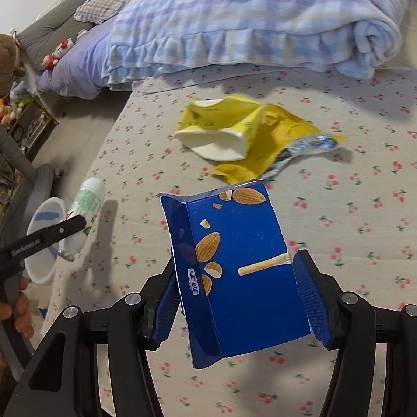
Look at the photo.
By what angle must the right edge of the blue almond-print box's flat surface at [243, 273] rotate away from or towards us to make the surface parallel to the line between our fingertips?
0 deg.

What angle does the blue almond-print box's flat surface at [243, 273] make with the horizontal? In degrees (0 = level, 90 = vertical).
14 deg.

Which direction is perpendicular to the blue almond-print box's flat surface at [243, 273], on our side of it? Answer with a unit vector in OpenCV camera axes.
x=-0.14, y=-0.37, z=-0.92

